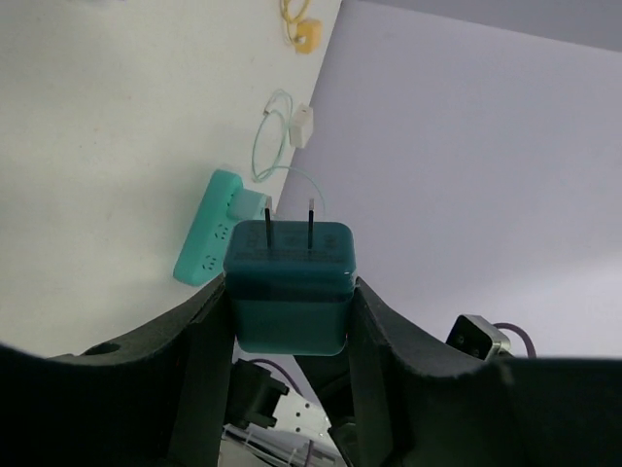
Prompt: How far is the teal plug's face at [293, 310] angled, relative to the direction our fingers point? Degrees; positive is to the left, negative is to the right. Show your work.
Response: Normal (right, down, forward): (-0.03, 0.62, -0.79)
Fingers: (0.01, -0.77, 0.64)
Result: 1

